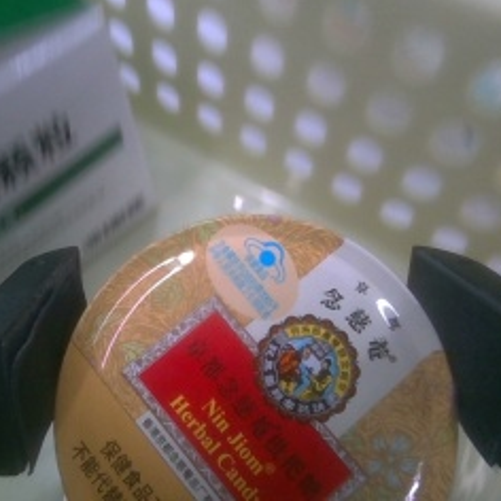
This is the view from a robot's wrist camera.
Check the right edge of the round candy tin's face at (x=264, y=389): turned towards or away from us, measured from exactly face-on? away from us
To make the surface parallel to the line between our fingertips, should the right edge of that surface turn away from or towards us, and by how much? turn it towards us by 1°
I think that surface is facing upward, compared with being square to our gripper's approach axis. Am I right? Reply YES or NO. YES
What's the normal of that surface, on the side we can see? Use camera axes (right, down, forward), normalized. [0.13, -0.16, -0.98]
